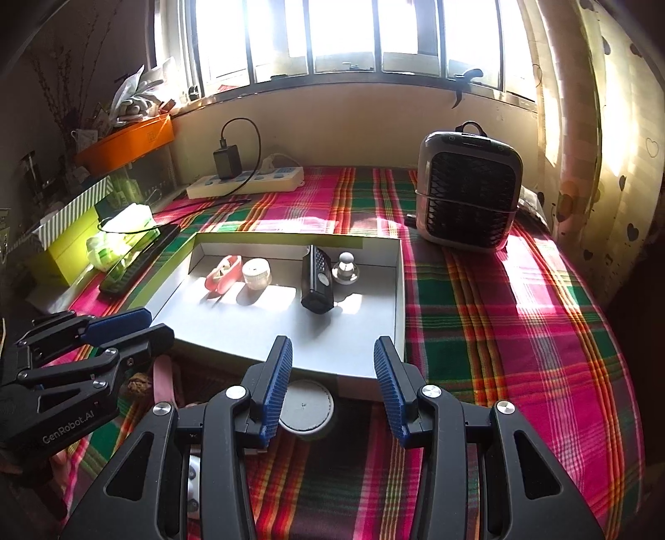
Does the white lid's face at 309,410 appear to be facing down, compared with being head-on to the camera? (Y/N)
N
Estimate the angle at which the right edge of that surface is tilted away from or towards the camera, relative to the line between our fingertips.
4 degrees towards.
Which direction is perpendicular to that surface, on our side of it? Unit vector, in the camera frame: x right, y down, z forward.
(-0.06, -0.74, -0.67)
